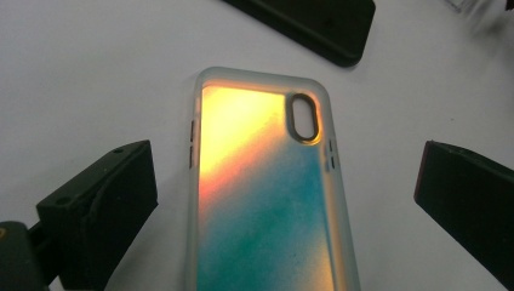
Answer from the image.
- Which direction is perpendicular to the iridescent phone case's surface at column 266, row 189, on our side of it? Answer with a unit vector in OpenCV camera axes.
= (0.28, -0.37, -0.89)
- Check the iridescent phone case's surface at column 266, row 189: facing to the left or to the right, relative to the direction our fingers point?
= to the right
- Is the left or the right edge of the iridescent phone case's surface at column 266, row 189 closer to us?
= the left edge
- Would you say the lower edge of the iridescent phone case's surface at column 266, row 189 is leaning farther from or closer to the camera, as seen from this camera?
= closer to the camera
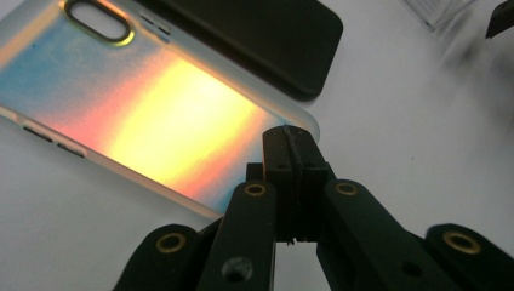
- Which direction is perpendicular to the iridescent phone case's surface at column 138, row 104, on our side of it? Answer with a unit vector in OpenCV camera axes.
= (0.35, -0.29, -0.89)
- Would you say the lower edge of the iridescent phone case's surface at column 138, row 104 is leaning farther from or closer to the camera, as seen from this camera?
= closer to the camera
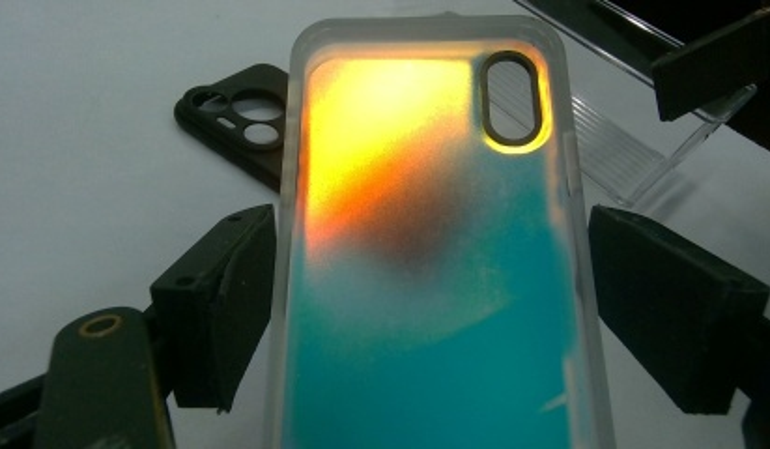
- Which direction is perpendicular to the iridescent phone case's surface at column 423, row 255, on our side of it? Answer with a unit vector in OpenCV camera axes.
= (-0.05, -0.28, -0.96)
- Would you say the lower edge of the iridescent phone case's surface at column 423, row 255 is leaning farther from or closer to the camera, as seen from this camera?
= closer to the camera
